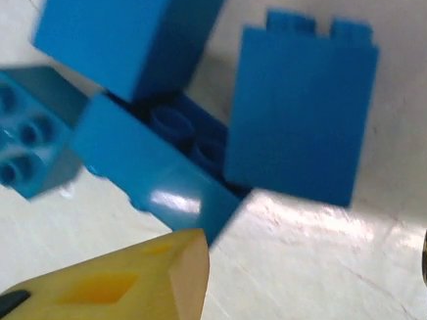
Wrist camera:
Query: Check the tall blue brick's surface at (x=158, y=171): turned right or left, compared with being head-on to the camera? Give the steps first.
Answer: Normal (right, down, forward): x=-0.42, y=0.29, z=-0.86
Result: Left.
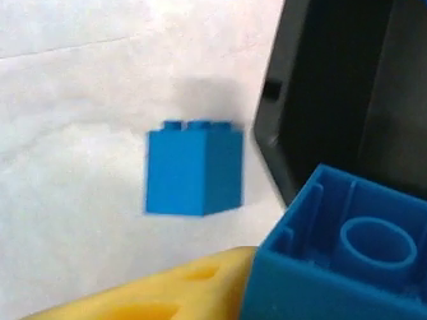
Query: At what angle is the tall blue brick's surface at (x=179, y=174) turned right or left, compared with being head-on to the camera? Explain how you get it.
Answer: Normal (right, down, forward): x=-0.59, y=0.04, z=-0.81
Result: Left by 39°.
